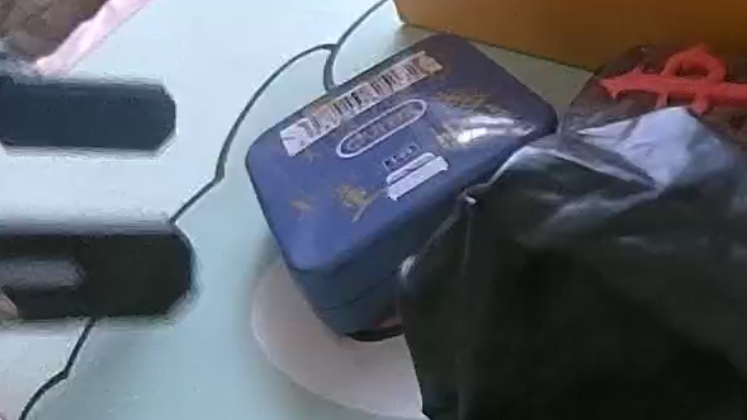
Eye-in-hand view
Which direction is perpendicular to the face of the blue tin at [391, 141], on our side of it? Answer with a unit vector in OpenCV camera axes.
(-0.41, -0.69, -0.60)
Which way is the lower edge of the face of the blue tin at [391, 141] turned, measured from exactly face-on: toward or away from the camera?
toward
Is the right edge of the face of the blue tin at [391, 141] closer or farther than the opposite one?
closer
